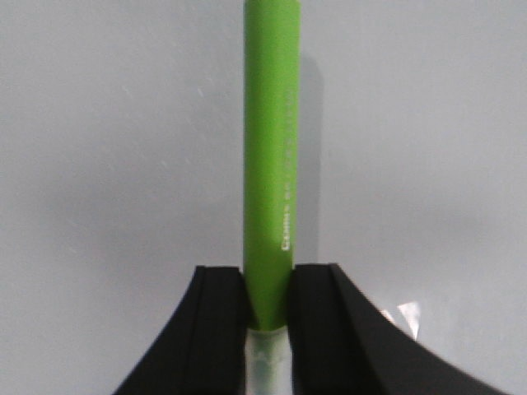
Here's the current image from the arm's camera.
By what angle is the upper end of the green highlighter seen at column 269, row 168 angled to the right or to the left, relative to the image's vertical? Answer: 2° right
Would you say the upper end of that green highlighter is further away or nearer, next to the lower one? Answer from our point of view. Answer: nearer
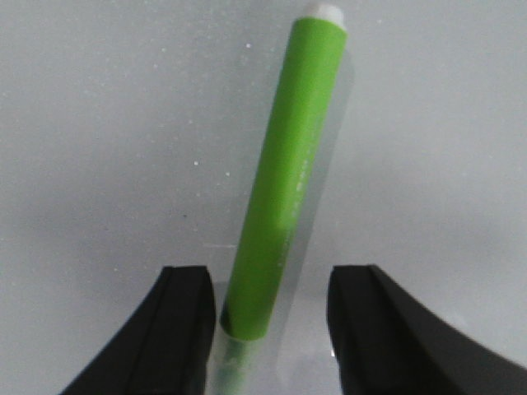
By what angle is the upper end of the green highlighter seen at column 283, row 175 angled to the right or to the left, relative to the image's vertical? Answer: 14° right
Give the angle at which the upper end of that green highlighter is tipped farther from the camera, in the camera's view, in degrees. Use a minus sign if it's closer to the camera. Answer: -5
